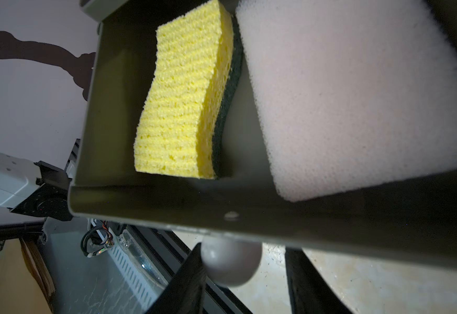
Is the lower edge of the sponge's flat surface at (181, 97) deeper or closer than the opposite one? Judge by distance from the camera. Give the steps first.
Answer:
Normal (right, down, forward): (-0.51, -0.08, -0.86)
Result: Closer.
